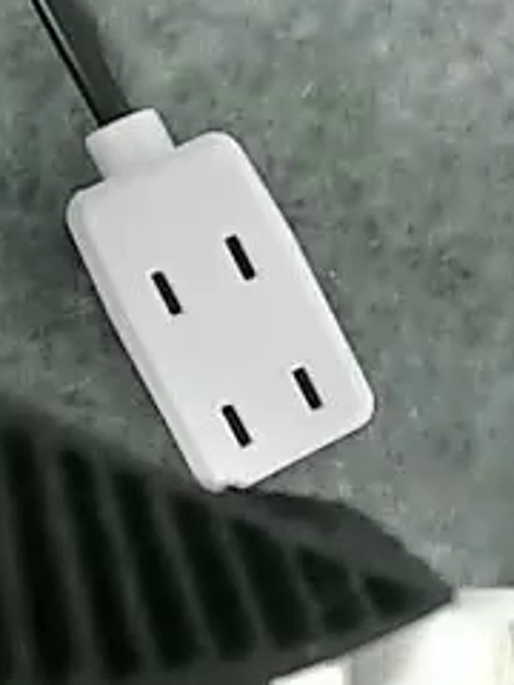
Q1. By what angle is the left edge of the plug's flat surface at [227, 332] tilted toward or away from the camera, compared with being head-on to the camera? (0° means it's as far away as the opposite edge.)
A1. 6° toward

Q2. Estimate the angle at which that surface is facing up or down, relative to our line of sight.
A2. 1° up

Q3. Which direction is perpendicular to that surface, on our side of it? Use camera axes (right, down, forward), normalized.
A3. (0.12, -0.01, -0.99)

